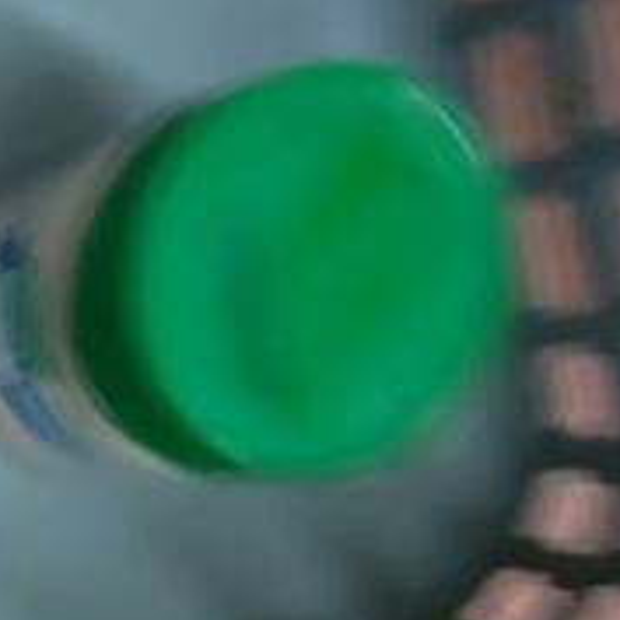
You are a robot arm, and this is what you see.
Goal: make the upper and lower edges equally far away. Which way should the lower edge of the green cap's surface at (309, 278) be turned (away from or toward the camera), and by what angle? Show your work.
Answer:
Normal (right, down, forward): x=0.54, y=-0.07, z=-0.84
Result: turn it away from the camera by 7°
